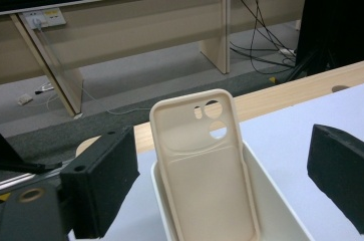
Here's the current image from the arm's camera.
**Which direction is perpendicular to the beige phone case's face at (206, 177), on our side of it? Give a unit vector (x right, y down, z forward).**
[0.06, 0.01, -1.00]

